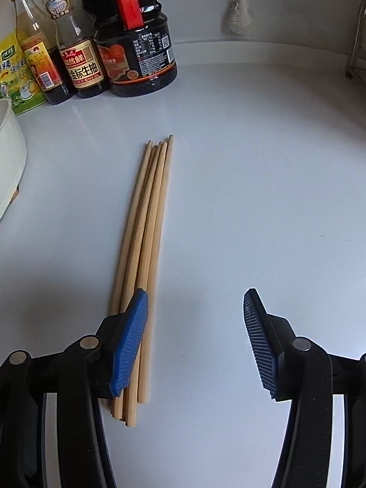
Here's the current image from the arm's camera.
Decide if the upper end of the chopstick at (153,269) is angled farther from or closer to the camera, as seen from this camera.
Farther
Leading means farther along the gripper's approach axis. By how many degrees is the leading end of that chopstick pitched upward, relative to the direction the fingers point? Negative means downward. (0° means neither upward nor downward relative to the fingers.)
49
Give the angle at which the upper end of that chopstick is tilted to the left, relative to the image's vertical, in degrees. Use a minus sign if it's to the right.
-6
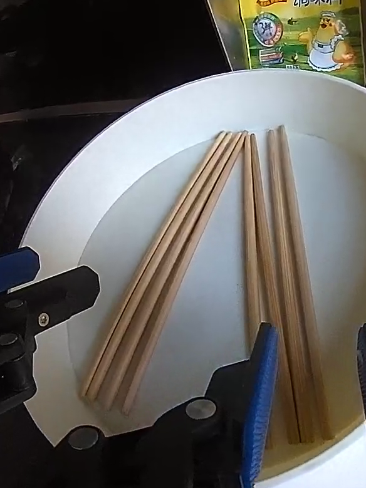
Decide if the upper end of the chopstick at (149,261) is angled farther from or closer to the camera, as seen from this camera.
Farther
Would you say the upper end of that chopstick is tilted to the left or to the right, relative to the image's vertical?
Right
